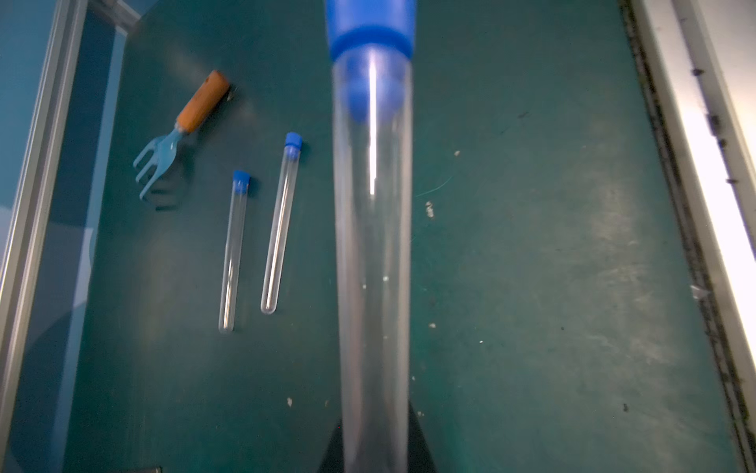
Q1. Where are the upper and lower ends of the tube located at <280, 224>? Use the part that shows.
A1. <294, 132> and <266, 313>

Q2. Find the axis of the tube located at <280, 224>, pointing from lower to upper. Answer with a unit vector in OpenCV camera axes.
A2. (0.11, -0.98, 0.19)

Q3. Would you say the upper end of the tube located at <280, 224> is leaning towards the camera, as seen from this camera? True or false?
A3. False

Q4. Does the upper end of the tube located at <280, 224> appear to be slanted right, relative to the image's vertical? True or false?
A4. True

